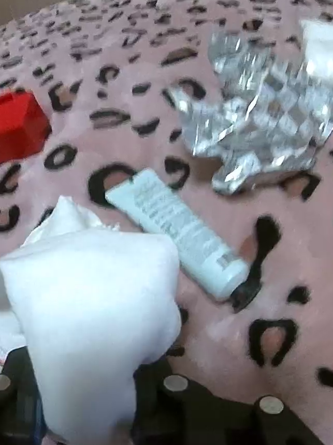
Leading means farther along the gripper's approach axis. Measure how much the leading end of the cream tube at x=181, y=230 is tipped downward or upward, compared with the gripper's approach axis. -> 26° up
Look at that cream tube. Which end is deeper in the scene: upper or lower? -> upper
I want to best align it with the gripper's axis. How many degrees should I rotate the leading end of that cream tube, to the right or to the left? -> turn it 26° right
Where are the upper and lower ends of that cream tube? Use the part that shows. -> x=123, y=173 and x=236, y=289
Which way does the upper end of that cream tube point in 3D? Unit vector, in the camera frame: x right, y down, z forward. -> (-0.56, -0.58, 0.59)
